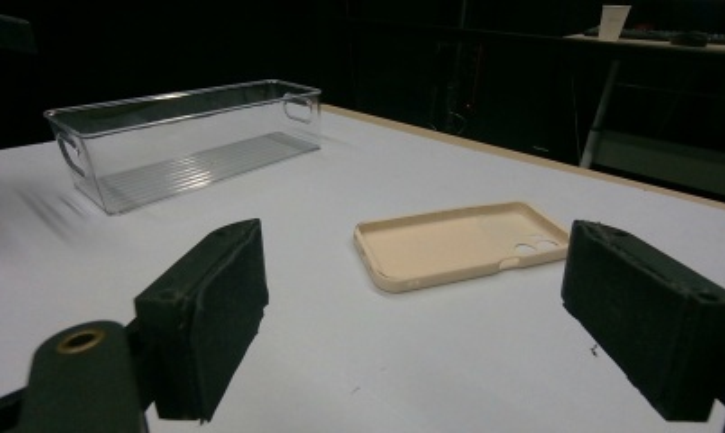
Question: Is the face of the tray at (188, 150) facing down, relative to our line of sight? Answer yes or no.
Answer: Yes.

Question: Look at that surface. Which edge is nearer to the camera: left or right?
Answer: Left.

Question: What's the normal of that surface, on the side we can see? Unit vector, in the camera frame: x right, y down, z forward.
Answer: x=0.73, y=0.38, z=-0.57

